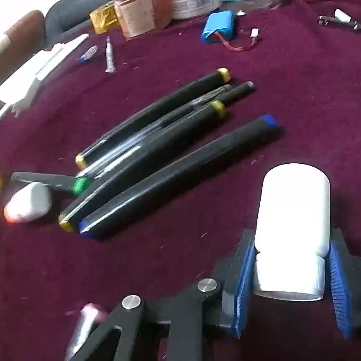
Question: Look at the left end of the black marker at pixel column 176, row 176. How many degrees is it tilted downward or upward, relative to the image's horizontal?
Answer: 30° down

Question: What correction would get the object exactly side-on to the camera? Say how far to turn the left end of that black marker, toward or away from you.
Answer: turn it 3° toward me

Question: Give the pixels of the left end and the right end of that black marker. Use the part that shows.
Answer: column 82, row 235 and column 277, row 123

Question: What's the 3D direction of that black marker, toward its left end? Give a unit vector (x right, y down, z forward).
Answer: [-0.87, 0.49, 0.04]

